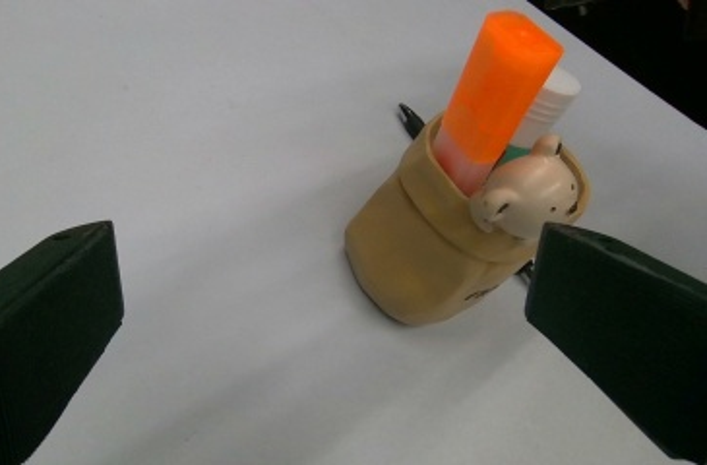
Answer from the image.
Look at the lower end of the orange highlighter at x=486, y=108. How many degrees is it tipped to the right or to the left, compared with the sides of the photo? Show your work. Ends: lower x=445, y=186; upper x=533, y=16
Result: to the left by 27 degrees
